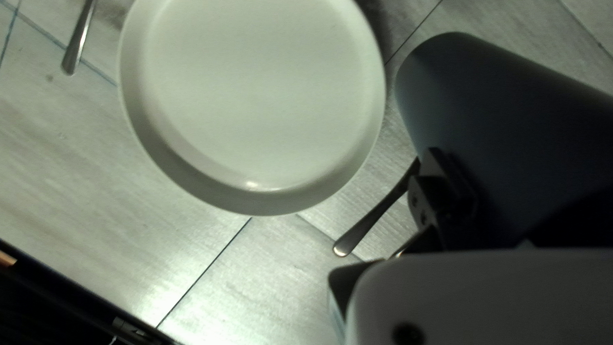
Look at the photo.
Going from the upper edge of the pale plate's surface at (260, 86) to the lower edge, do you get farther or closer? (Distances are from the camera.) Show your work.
Normal (right, down, forward): [-0.11, 0.46, -0.88]
Result: farther
